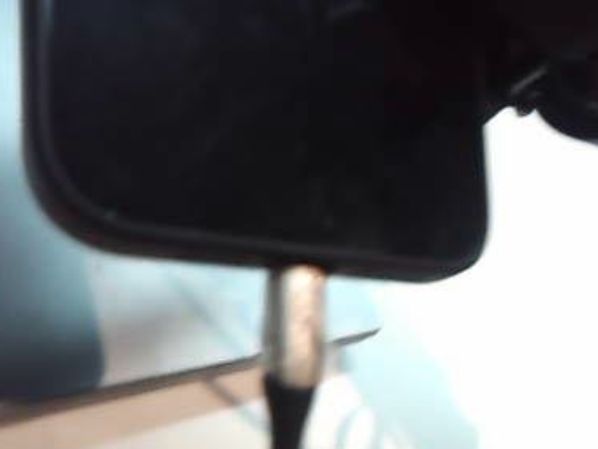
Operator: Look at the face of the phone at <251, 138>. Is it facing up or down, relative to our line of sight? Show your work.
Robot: Normal (right, down, forward): (0.43, -0.24, -0.87)
Result: up
